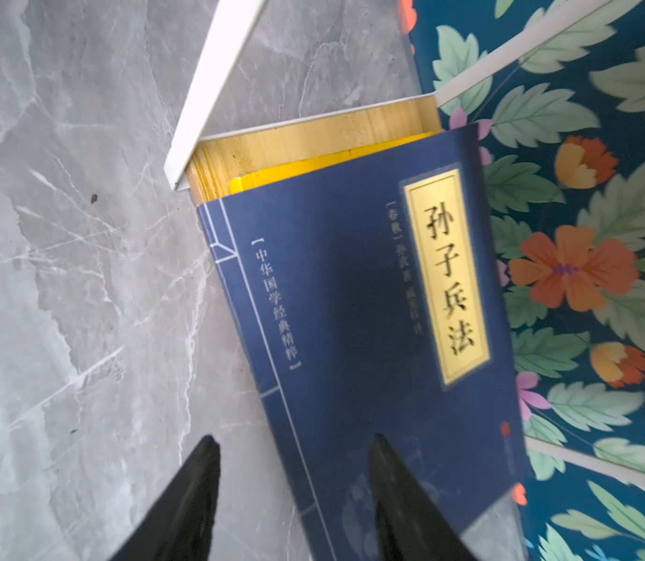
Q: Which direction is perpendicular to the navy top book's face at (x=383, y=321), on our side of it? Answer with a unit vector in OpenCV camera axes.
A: (0.46, 0.08, -0.88)
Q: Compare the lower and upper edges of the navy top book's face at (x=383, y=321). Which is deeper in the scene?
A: lower
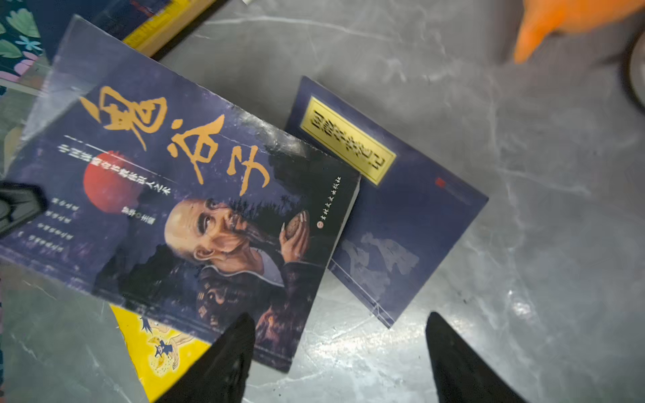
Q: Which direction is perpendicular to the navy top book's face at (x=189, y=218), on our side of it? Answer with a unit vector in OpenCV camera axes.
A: (0.06, 0.00, -1.00)
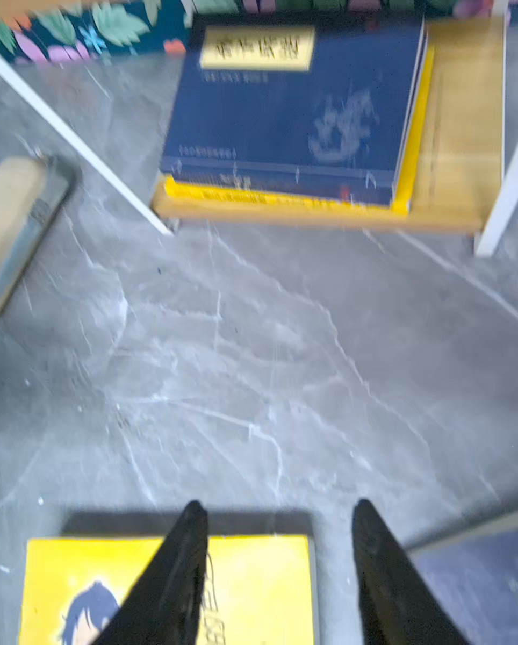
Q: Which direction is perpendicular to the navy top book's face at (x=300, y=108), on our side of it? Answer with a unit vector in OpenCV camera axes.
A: (-0.30, -0.15, -0.94)
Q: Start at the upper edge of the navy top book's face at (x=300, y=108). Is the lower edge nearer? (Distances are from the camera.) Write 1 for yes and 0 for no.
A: 1
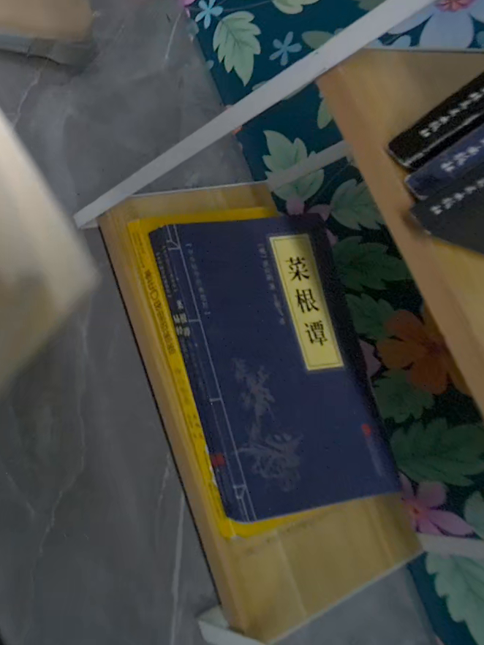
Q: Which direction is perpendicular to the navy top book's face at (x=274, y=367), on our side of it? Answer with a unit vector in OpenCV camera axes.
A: (0.69, -0.16, -0.70)
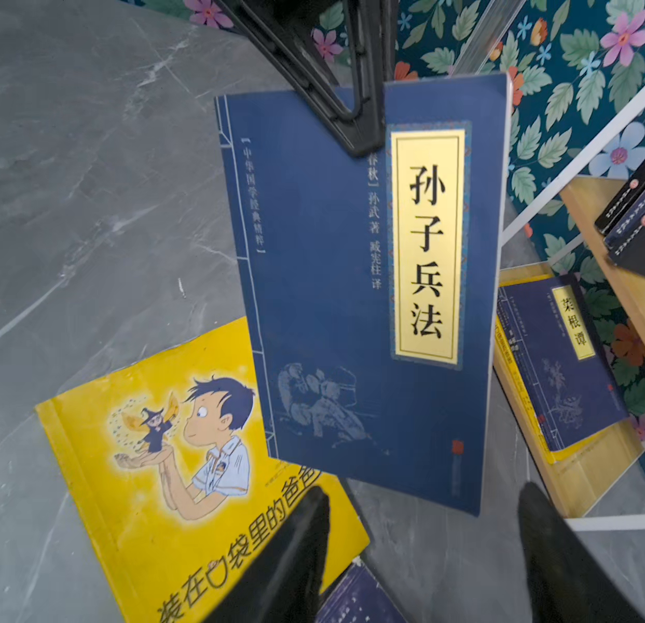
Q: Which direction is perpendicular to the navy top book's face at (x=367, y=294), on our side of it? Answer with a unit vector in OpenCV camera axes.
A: (-0.55, 0.31, -0.77)
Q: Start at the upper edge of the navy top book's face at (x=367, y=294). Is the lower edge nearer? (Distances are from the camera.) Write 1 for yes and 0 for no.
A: 0
